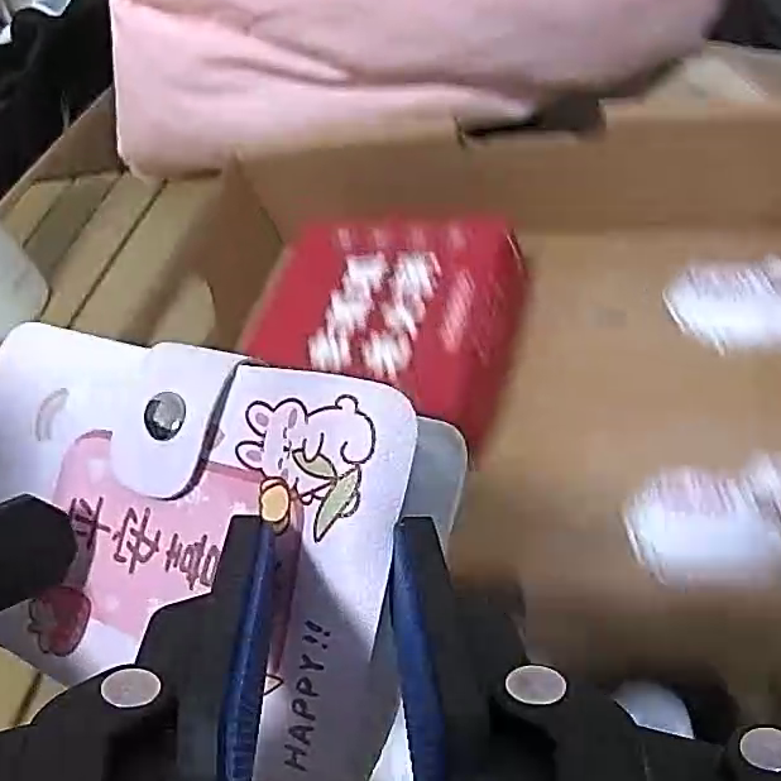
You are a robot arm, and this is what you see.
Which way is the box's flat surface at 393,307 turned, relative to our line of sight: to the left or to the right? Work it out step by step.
Normal (right, down, forward): [-0.33, -0.56, -0.76]
Result: Left
